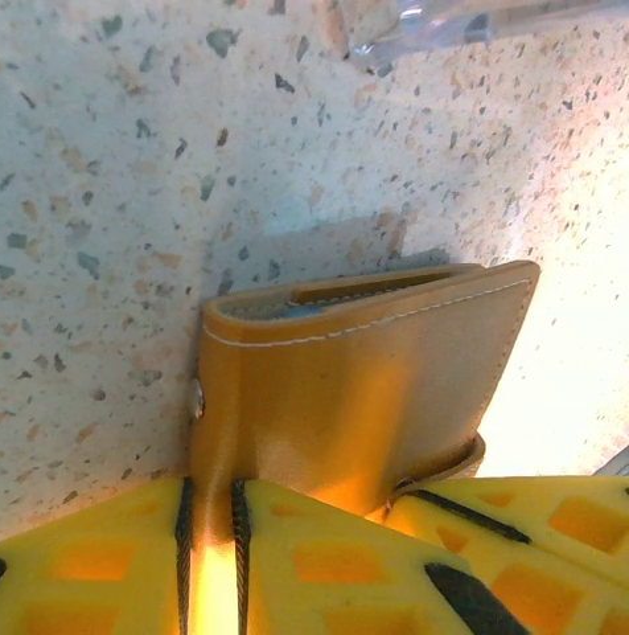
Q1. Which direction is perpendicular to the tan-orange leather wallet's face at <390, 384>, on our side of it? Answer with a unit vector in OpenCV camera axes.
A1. [0.64, 0.39, -0.66]

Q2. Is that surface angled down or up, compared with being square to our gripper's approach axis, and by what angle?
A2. 0 degrees

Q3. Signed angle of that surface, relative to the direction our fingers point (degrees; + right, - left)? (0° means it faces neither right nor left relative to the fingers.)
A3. 31

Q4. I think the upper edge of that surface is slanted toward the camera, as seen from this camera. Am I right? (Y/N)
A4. Y

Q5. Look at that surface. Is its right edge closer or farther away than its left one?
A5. Farther away

